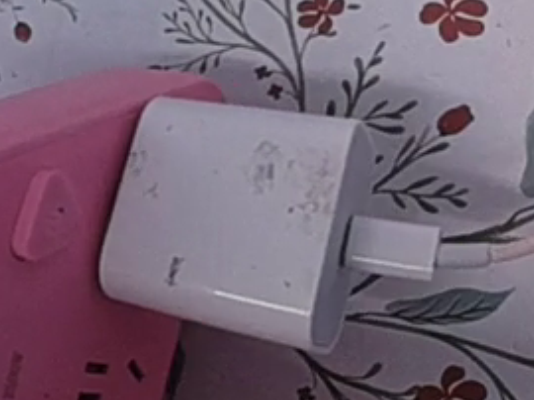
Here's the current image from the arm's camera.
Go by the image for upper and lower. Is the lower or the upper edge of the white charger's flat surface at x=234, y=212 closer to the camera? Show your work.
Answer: Normal (right, down, forward): (-0.23, -0.24, -0.94)
Result: the lower edge
